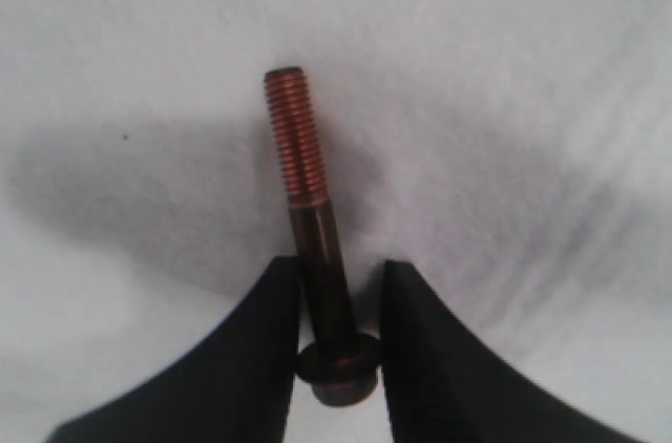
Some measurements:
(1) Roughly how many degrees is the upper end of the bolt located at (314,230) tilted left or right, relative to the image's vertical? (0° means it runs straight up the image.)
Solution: 11° left
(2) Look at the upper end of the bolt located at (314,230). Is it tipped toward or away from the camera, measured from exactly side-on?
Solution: toward
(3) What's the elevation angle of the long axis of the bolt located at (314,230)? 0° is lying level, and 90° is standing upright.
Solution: 4°
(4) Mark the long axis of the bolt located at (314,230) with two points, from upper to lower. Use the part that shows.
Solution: (283,68) and (347,405)
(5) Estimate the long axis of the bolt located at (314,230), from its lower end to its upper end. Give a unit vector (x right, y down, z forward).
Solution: (-0.17, -0.95, -0.25)
